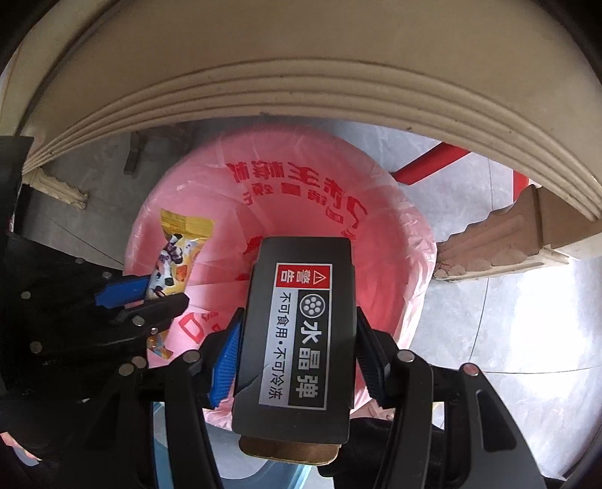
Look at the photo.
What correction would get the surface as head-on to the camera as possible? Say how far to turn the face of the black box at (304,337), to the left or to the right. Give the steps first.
Normal (right, down, forward): x=-0.08, y=-0.55, z=-0.83
Result: Turn it to the right by 4°

